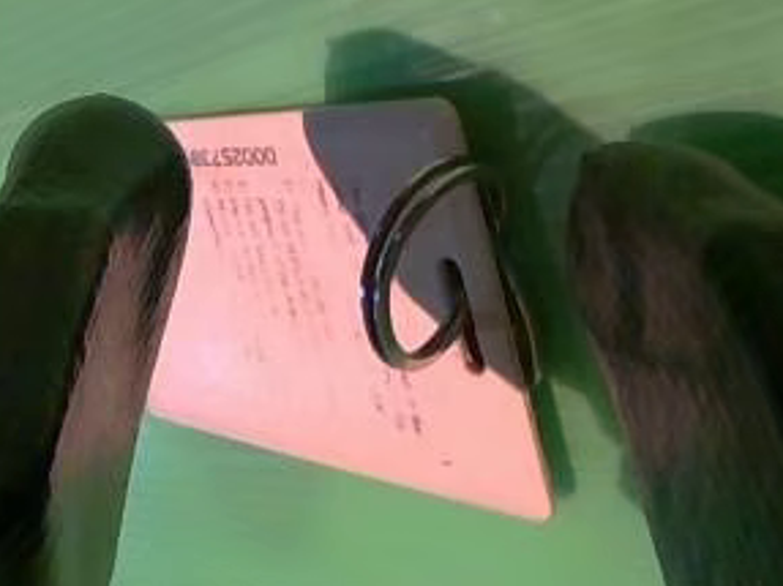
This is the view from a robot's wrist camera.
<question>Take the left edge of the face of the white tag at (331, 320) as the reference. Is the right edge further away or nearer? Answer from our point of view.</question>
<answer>nearer</answer>
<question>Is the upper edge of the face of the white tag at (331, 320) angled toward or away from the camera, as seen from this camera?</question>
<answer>toward</answer>
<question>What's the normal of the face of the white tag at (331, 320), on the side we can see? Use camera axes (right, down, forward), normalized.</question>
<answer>[-0.63, 0.39, -0.68]</answer>
